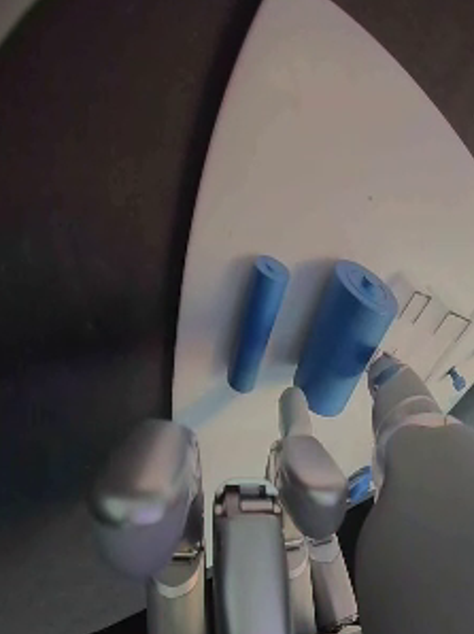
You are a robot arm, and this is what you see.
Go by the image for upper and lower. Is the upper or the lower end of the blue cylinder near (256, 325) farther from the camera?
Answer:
the lower end
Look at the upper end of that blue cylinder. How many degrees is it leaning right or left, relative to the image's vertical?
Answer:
16 deg right
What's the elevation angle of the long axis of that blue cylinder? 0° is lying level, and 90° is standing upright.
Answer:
0 deg
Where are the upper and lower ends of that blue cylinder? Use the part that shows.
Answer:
(276, 260) and (238, 391)
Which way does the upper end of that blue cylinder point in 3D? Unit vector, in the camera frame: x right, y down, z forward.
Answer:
[0.24, -0.80, -0.54]
